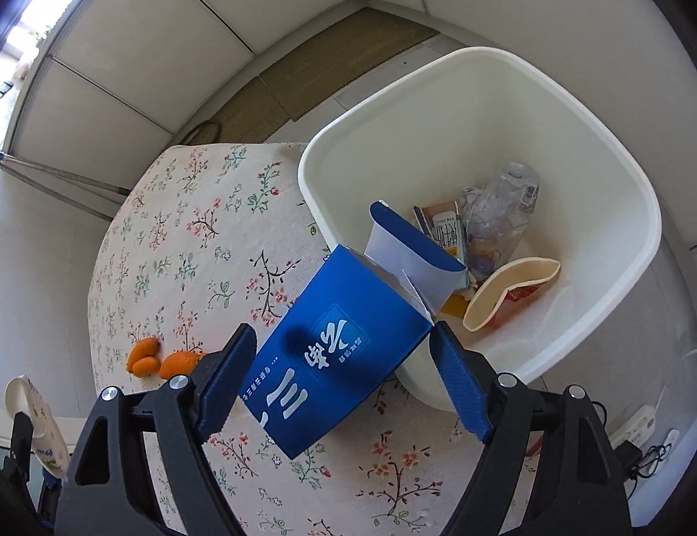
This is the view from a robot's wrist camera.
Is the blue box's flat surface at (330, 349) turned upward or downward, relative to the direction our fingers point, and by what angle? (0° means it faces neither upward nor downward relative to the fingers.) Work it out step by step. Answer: Normal (right, down, forward): (-0.37, -0.13, -0.92)
Fingers: (-0.02, -0.29, 0.96)
Result: Upward by 25°
